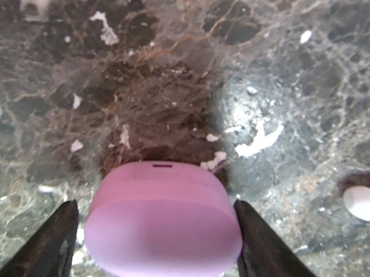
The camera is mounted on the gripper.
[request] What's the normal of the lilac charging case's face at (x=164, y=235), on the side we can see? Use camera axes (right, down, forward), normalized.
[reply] [0.09, 0.37, -0.93]
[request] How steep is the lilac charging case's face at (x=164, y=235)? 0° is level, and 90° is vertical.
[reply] 10 degrees
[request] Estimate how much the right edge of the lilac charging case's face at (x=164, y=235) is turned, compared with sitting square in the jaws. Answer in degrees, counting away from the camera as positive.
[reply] -3
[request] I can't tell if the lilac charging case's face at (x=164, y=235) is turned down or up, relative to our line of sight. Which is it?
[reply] down
